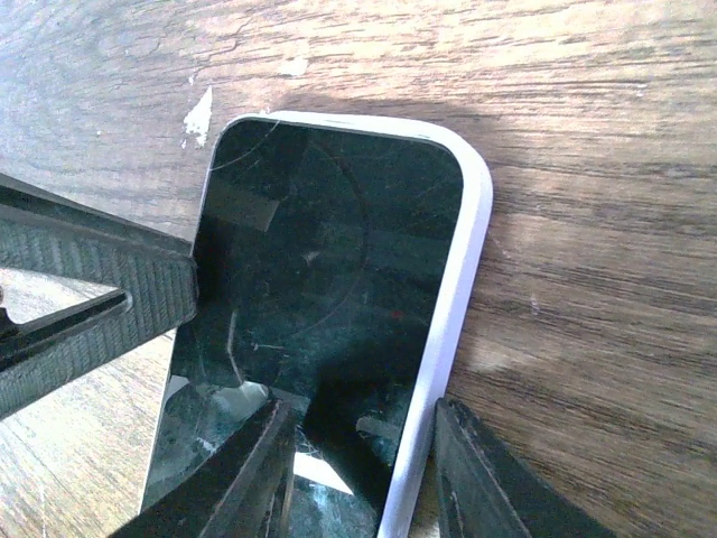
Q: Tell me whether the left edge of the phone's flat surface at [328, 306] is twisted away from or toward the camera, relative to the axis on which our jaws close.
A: away
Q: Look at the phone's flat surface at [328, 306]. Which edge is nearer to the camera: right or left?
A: right
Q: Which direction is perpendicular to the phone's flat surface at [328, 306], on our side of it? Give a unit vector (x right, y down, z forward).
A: (-0.47, -0.02, -0.88)
